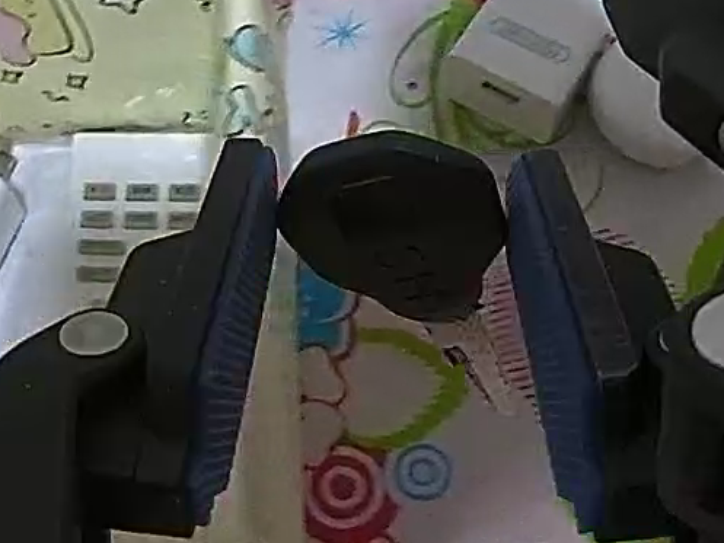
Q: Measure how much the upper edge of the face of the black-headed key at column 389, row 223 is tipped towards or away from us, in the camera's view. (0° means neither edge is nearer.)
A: towards by 8°
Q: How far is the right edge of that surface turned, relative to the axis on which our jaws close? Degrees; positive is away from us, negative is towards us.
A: 3
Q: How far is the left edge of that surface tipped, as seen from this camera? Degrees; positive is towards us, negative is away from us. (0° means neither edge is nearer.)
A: 5
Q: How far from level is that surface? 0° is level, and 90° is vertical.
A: 33°
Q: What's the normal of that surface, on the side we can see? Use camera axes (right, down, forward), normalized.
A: (0.05, 0.19, -0.98)
